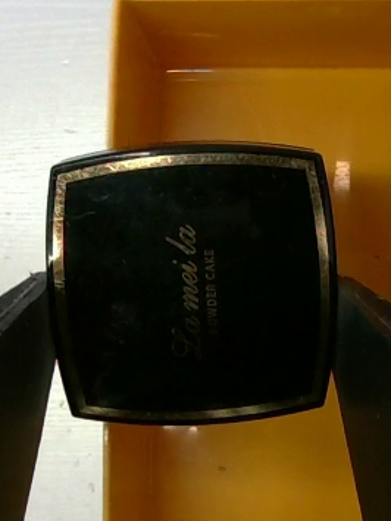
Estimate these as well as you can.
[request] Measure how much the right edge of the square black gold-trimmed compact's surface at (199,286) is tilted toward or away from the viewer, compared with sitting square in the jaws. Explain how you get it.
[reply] Normal (right, down, forward): (-0.01, 0.21, -0.98)
Line between the fingertips: (1.00, -0.01, -0.01)
Result: 0 deg
